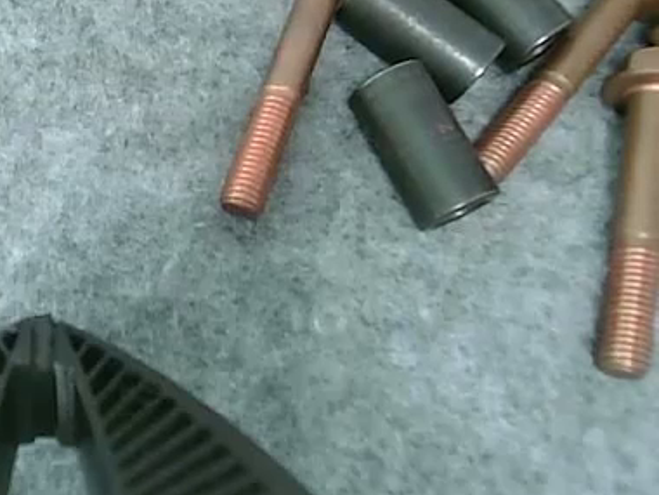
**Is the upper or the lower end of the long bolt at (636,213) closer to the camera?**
The lower end

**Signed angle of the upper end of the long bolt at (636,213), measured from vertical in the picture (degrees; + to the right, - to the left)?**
3

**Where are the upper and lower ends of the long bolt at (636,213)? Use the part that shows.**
(645,48) and (626,378)

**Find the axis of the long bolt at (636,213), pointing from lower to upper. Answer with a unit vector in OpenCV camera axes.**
(0.17, -0.94, 0.31)

